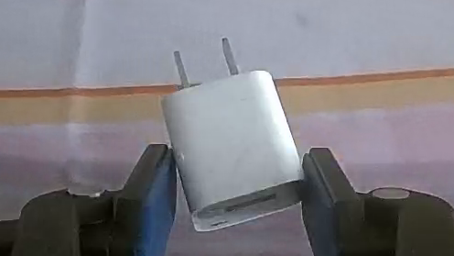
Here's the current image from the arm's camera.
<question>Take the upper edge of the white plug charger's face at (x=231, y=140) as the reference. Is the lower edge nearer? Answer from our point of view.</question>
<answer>Yep.</answer>
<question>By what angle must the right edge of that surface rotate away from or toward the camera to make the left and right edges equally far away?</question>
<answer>Turn it 3° away from the camera.</answer>
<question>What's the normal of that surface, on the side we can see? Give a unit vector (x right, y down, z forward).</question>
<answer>[-0.05, -0.36, -0.93]</answer>
